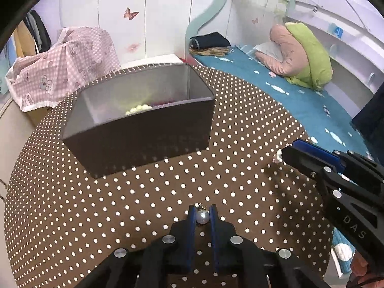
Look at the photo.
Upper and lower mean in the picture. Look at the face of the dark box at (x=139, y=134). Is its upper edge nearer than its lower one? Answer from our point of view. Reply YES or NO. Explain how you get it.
Normal (right, down, forward): (0.30, 0.73, -0.62)
Result: YES
